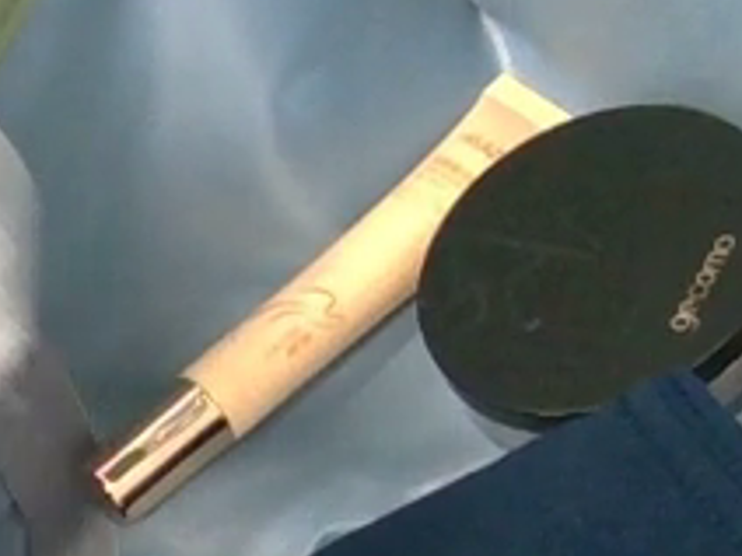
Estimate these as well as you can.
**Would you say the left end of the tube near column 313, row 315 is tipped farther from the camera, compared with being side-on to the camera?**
No.

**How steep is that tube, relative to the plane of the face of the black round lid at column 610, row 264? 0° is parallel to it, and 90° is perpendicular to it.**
16 deg.

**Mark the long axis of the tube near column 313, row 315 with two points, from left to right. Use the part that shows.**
column 115, row 510 and column 542, row 90

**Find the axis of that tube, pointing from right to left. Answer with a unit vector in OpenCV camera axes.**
(-0.63, 0.63, -0.46)

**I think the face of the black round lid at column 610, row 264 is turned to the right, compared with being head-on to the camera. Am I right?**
No.

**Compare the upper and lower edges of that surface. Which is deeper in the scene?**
Upper.

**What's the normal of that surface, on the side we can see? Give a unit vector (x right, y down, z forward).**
(-0.31, -0.47, -0.83)

